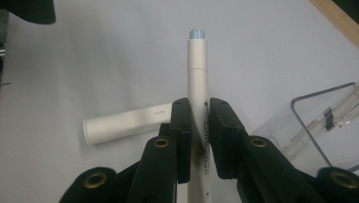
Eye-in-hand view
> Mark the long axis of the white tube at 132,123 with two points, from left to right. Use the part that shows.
85,134 and 173,112
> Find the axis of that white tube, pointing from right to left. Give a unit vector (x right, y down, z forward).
[-0.93, 0.22, -0.29]
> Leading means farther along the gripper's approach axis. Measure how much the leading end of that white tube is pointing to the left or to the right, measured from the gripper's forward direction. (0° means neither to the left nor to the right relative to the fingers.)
70 degrees to the right
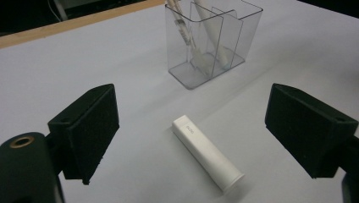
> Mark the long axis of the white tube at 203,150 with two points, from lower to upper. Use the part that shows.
234,185 and 176,119
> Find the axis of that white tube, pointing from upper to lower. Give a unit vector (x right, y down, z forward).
[0.58, 0.60, -0.56]
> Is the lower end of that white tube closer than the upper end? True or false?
true
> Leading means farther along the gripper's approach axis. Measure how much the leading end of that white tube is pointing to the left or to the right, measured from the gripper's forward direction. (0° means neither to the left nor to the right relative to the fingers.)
39 degrees to the left
